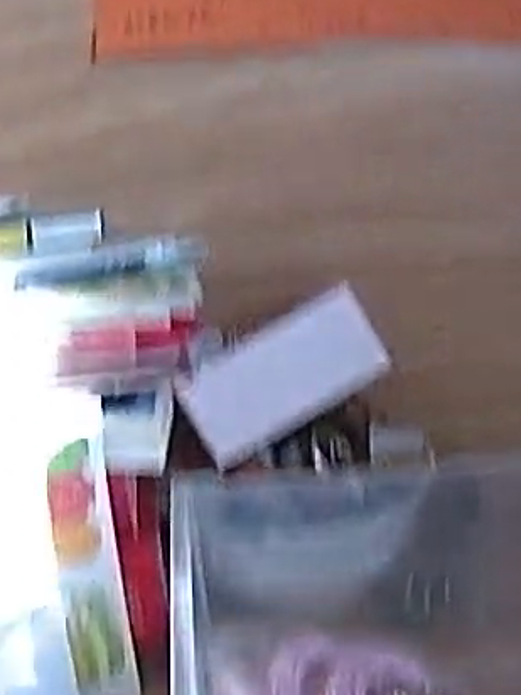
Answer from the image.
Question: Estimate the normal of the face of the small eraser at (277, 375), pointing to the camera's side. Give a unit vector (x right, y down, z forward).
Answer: x=0.03, y=0.09, z=-1.00

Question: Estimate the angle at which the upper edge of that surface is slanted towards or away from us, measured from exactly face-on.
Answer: Towards by 6 degrees

